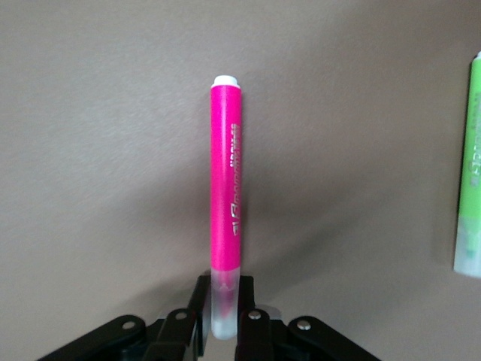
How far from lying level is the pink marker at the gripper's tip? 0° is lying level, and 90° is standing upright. 0°
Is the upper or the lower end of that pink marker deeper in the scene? the lower end
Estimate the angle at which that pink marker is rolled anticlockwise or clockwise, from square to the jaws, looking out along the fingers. 2° clockwise
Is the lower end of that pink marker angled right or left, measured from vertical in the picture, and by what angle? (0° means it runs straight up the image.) 1° left
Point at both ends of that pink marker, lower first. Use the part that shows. column 225, row 338 and column 228, row 75
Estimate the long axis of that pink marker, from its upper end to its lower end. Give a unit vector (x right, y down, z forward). [-0.02, 0.99, 0.11]
